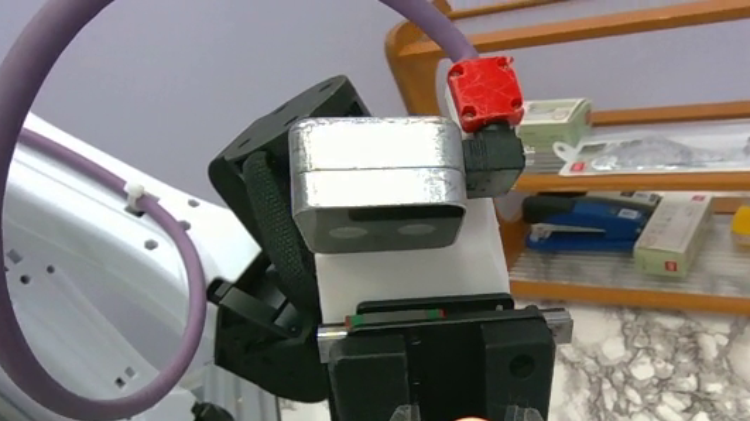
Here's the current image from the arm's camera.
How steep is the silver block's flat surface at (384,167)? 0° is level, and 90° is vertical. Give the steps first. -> Normal (right, down, forward): (-0.03, -0.32, -0.95)
Up: (-0.39, -0.81, -0.44)
Result: 47 degrees
